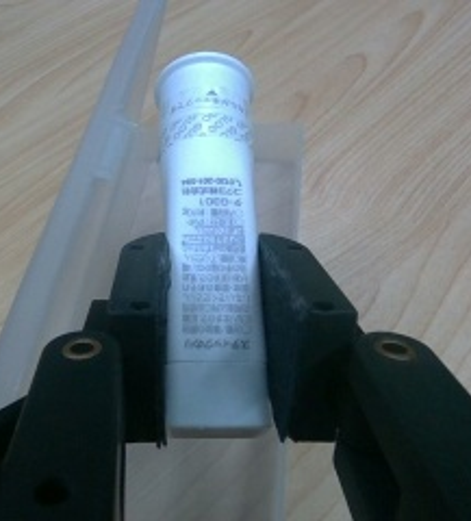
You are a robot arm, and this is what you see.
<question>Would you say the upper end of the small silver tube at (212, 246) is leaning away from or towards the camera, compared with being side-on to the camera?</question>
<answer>Away from the camera.</answer>
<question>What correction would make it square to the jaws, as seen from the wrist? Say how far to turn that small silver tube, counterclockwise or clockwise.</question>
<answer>Turn it clockwise by 1 deg.</answer>
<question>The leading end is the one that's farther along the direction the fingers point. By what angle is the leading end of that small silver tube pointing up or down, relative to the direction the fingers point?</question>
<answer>Up by 52 deg.</answer>
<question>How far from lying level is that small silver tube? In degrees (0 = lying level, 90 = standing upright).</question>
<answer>14 deg.</answer>
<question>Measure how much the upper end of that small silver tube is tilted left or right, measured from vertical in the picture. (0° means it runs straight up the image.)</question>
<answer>Left by 3 deg.</answer>
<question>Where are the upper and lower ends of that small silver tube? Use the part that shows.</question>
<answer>(200, 52) and (222, 435)</answer>
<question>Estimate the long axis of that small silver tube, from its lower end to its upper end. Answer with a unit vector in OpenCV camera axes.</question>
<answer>[-0.07, -0.94, 0.34]</answer>
